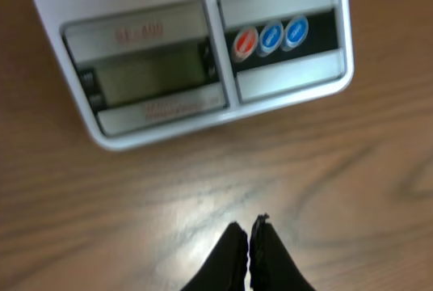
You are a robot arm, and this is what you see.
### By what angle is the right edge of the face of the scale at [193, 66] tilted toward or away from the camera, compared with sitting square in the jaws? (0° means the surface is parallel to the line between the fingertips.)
Away from the camera by 14°.

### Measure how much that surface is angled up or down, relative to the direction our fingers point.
Up by 10°.

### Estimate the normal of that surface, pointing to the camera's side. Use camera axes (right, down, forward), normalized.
(0.12, 0.27, -0.96)

